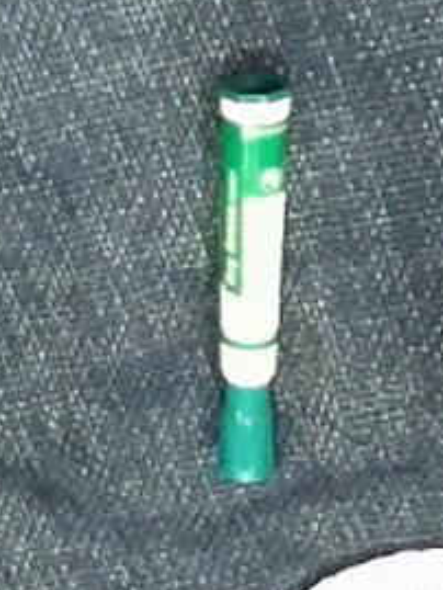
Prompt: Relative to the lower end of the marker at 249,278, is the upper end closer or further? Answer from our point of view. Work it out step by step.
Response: Ends: upper 255,73; lower 244,484
Axis, lower to upper (right, down, forward): [0.02, -0.86, -0.51]
Result: closer

